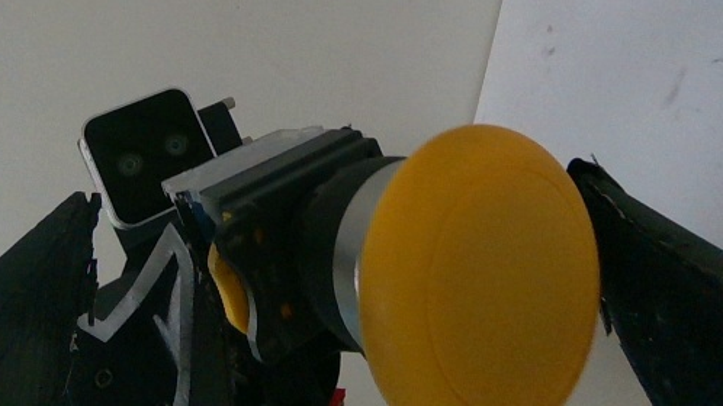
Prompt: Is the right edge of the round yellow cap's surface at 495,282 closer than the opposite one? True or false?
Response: false

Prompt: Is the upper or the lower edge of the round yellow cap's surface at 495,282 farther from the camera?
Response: lower

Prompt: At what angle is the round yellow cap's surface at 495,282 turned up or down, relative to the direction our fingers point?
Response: up by 37°

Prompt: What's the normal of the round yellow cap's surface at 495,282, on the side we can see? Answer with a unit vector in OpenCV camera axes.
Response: (0.44, 0.10, -0.89)

